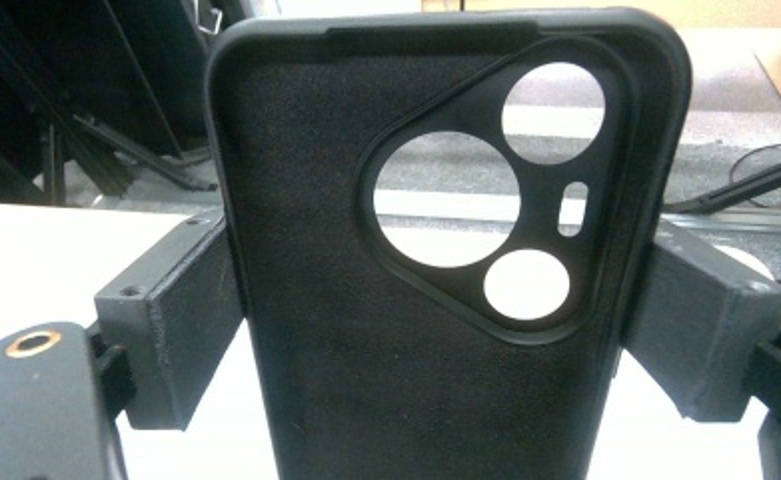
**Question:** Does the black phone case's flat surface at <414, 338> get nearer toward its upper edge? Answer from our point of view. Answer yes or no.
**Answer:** Yes

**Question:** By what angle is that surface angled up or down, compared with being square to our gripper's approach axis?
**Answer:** Down by 2°

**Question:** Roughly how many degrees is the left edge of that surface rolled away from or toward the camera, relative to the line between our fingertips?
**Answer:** Away by 4°

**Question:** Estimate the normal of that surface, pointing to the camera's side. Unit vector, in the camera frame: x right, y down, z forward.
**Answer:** x=-0.06, y=0.35, z=-0.94

